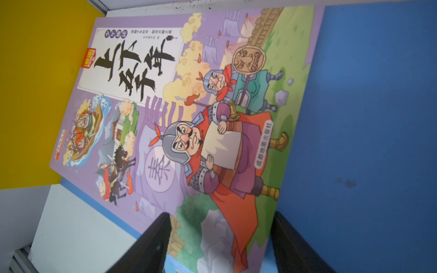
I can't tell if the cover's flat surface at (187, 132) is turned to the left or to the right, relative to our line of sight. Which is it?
To the left
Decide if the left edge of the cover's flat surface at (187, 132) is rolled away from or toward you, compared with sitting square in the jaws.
Away from me
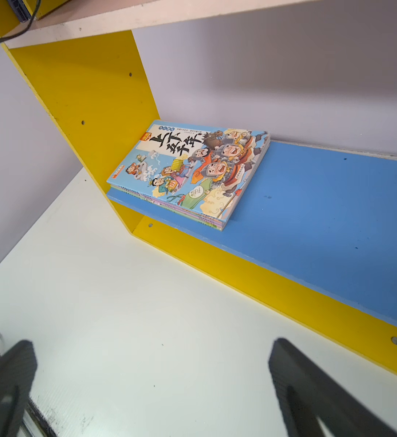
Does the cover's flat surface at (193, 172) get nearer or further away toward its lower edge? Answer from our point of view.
Nearer
